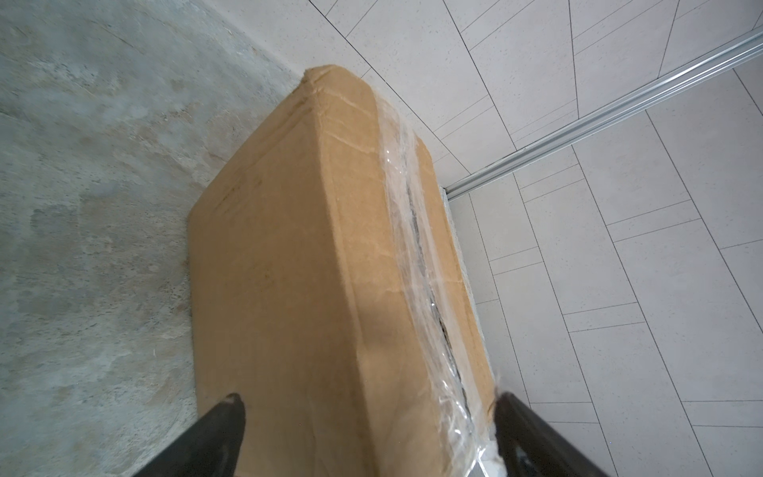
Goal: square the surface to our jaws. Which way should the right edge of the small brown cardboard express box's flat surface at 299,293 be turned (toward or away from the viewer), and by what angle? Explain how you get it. Normal (right, down, forward): (-0.57, -0.11, -0.81)
Line between the fingertips: (1.00, 0.00, 0.06)
Result: turn it away from the viewer by 38 degrees
